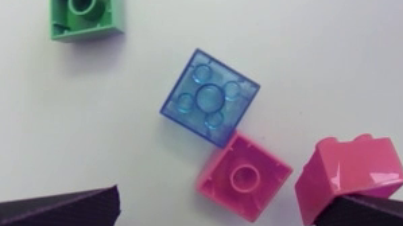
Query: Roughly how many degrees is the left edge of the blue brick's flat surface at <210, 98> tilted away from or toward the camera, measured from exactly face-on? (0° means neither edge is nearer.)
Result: 4° toward
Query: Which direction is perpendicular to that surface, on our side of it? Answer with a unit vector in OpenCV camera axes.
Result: (0.04, 0.07, -1.00)
